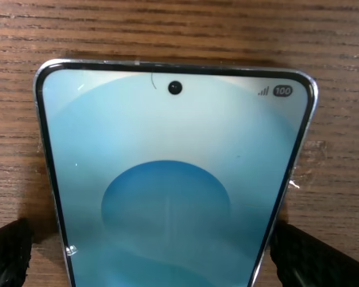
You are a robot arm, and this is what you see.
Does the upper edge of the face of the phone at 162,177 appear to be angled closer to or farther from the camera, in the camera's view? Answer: Closer
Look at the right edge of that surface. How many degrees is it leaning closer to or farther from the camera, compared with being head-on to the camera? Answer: 1° farther
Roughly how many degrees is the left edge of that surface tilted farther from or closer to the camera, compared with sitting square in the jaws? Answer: 0°
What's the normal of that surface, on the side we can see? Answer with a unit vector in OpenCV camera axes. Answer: [0.08, 0.44, -0.90]
